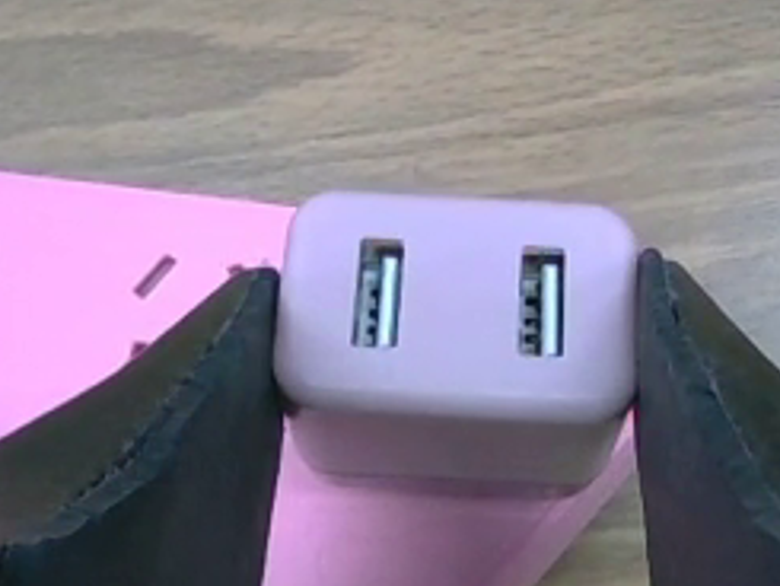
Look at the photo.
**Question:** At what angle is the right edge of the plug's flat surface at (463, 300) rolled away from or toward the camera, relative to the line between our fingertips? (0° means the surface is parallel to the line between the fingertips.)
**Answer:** Away from the camera by 2 degrees.

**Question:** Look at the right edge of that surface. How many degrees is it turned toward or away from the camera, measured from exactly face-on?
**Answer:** 0 degrees.

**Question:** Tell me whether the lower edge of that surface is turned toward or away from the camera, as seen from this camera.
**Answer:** Toward the camera.

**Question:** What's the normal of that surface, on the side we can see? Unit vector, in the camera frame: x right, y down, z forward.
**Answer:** [-0.06, -0.22, -0.97]

